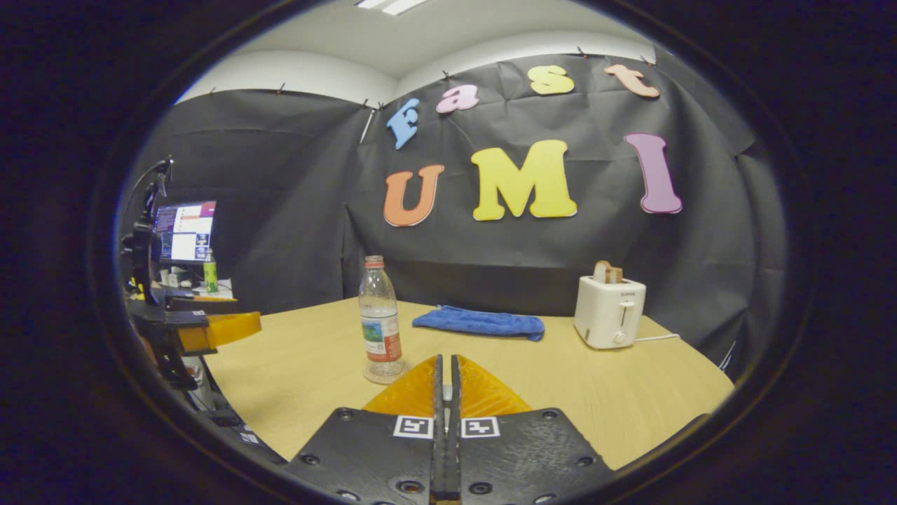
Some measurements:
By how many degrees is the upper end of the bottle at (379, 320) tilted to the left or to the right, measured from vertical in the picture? 7° to the left
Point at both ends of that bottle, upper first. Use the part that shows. (374, 255) and (390, 383)
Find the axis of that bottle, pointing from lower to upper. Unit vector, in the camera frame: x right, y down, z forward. x=-0.06, y=-0.99, z=0.10
